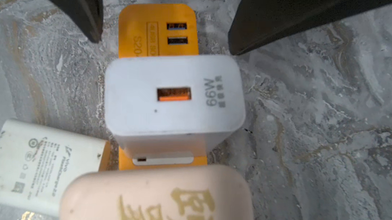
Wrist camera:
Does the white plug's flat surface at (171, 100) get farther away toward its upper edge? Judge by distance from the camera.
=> yep
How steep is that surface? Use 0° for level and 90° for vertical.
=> 3°
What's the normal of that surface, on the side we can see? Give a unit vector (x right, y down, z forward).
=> (0.16, -0.28, -0.94)
